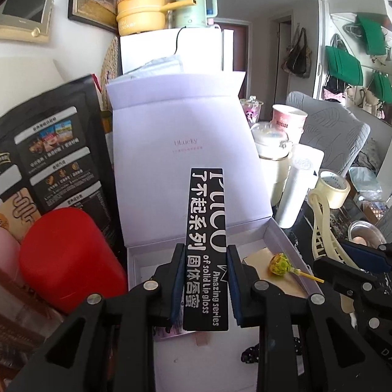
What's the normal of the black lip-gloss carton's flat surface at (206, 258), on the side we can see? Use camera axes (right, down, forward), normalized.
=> (-0.02, -0.57, -0.82)
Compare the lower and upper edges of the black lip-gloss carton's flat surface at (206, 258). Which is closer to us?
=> The lower edge
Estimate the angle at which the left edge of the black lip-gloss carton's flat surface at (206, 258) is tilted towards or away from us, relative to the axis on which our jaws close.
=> 0 degrees
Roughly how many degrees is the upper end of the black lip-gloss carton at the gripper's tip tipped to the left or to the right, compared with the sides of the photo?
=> 0 degrees
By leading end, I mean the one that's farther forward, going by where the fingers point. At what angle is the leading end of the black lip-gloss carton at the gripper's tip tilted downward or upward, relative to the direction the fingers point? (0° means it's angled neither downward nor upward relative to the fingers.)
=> Upward by 41 degrees
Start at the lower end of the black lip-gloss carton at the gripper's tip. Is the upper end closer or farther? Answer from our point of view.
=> Farther
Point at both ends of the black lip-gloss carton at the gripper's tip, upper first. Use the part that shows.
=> (206, 168) and (205, 331)
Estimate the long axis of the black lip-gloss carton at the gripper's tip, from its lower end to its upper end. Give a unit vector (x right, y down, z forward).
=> (0.03, -0.82, 0.58)
